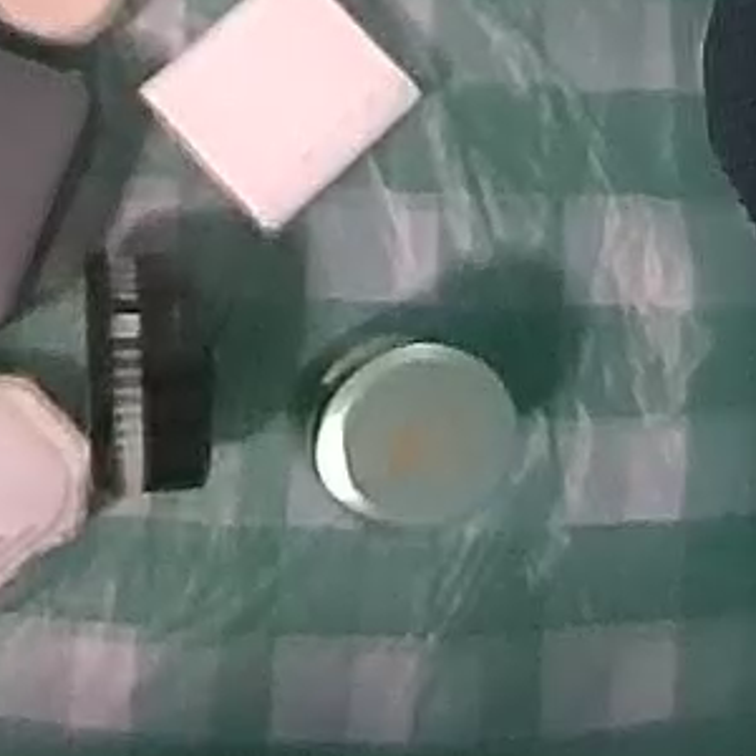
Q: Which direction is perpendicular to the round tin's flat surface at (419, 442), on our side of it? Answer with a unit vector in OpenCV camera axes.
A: (0.18, 0.15, -0.97)
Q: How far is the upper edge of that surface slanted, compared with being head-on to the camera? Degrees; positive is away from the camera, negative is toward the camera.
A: -11
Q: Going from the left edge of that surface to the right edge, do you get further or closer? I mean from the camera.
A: further
